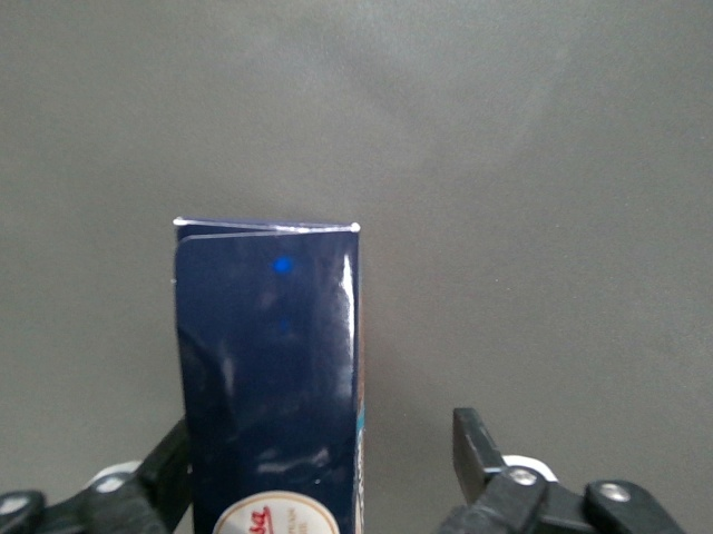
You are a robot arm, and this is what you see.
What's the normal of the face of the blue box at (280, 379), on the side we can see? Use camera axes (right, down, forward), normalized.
[0.03, 0.09, -1.00]

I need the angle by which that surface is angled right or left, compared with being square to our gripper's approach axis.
Right by 2 degrees

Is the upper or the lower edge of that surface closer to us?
Upper

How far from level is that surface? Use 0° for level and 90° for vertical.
1 degree

